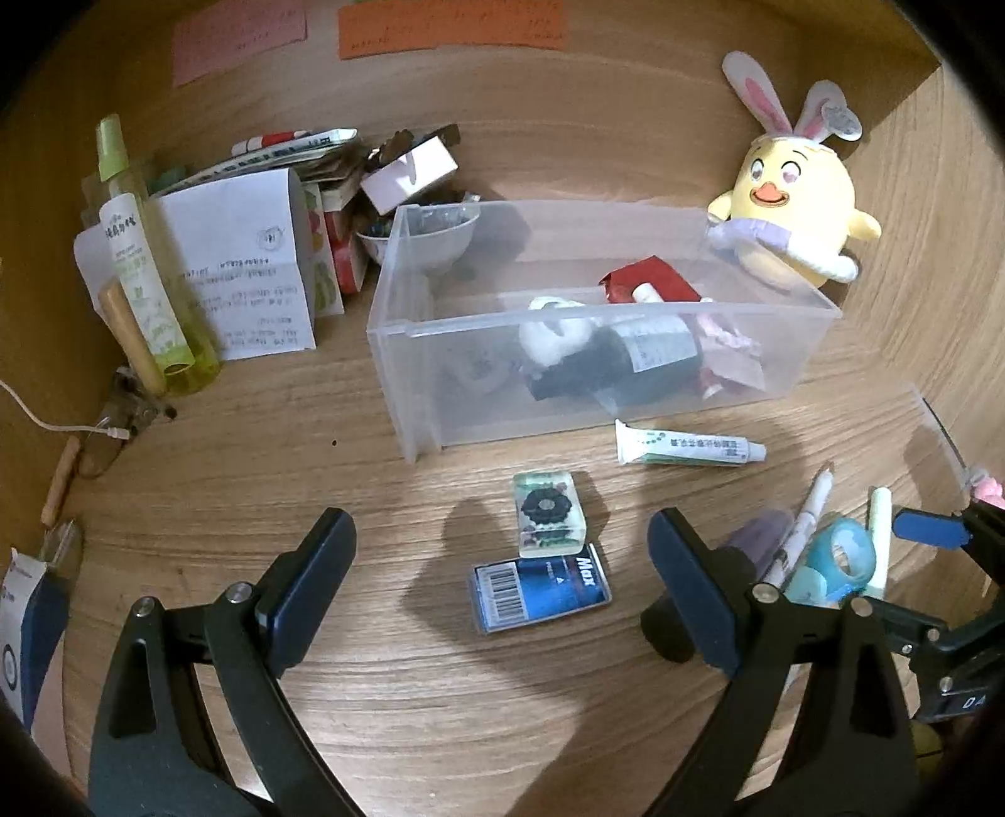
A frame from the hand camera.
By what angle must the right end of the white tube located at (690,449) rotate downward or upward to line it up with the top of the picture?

Turn it up by 4 degrees.

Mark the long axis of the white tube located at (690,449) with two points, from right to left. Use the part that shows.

(766,453) and (613,443)

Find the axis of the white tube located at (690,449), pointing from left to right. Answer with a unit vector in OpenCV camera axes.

[0.98, 0.08, -0.19]

